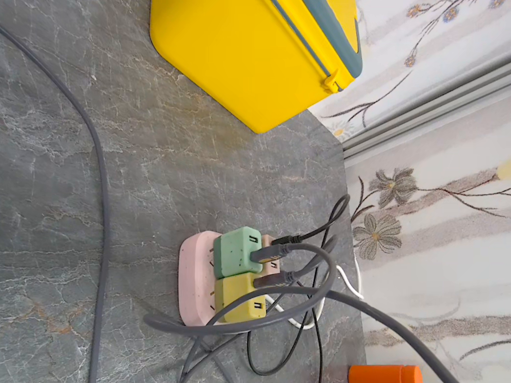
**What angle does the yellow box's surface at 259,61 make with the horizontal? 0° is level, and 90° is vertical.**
87 degrees

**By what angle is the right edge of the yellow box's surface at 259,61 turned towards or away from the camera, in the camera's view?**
2 degrees away from the camera

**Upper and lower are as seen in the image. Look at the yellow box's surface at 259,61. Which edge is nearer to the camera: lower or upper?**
the upper edge

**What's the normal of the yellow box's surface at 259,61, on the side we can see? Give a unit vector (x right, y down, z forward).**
(0.01, 0.90, -0.44)

